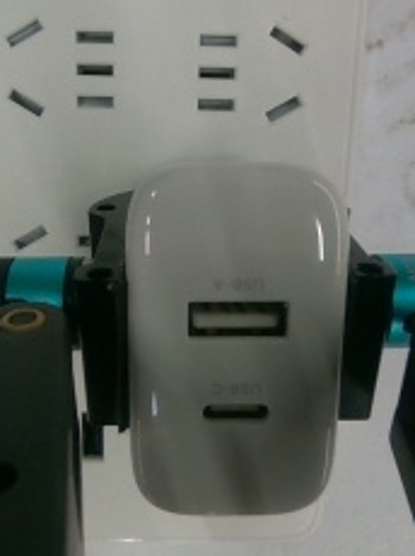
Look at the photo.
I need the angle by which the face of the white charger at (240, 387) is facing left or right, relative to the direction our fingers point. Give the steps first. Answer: Normal (right, down, forward): x=0.04, y=0.29, z=-0.96
Fingers: x=-0.07, y=-0.33, z=0.94
Result: left by 2 deg
